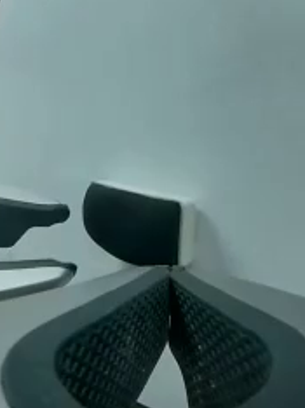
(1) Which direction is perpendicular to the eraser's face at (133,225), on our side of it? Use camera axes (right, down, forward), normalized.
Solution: x=-0.66, y=0.08, z=-0.75
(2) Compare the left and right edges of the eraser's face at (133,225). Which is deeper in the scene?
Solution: left
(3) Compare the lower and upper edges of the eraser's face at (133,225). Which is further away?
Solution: lower
